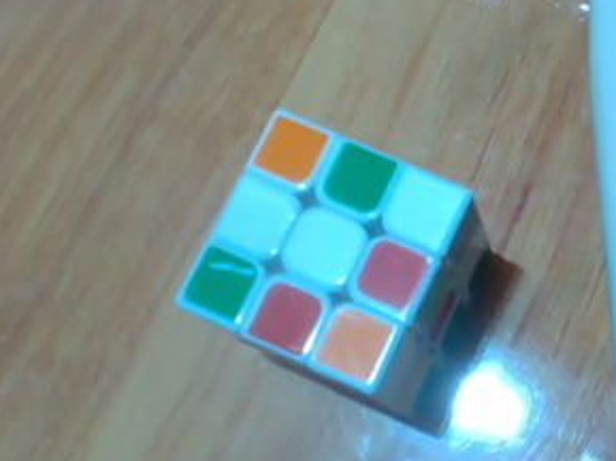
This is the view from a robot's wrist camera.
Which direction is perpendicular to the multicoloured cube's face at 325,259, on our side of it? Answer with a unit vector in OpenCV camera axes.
(-0.26, -0.30, -0.92)
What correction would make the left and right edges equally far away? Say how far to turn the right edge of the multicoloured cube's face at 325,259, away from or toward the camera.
Turn it 15 degrees away from the camera.
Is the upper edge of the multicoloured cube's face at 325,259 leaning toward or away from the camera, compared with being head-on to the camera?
Away.
